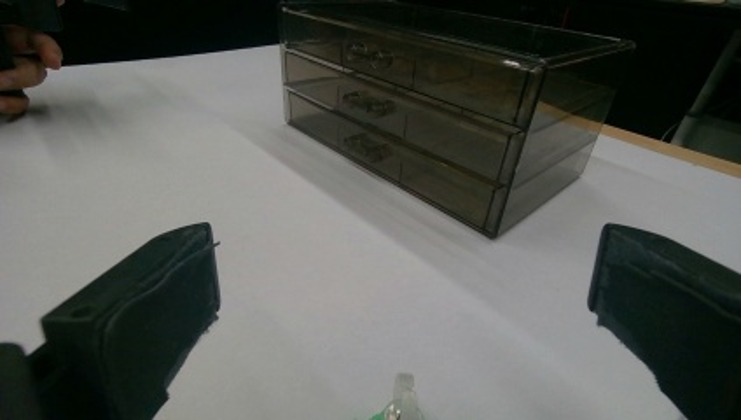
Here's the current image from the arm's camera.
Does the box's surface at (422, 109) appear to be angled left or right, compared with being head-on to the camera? Left.
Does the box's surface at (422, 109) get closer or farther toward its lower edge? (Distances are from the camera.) Farther.
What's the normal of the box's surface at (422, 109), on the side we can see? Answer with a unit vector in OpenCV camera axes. [-0.73, 0.33, -0.60]
